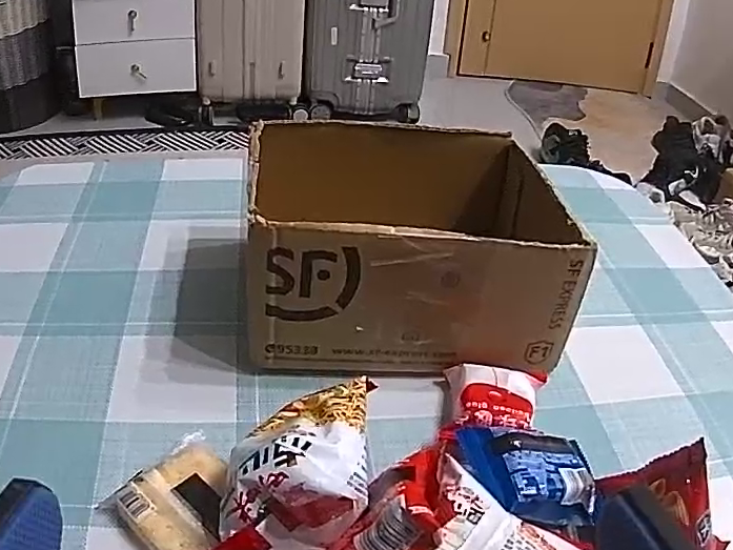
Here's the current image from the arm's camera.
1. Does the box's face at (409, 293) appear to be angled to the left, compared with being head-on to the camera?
no
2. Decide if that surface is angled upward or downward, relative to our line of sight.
down
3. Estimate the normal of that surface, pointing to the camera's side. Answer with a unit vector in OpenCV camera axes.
(0.07, 0.57, -0.82)
